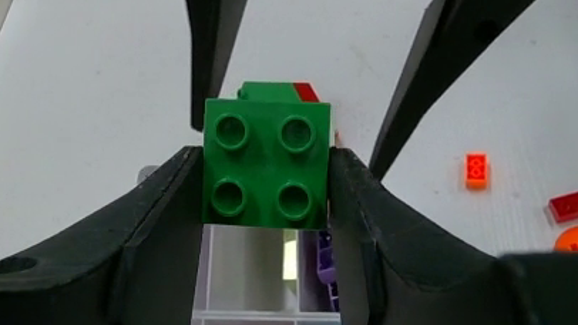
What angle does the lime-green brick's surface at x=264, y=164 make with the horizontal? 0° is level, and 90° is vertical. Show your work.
Normal (right, down, forward): [-0.07, 0.05, -1.00]
Up: [-0.26, -0.44, -0.86]
Result: 32 degrees
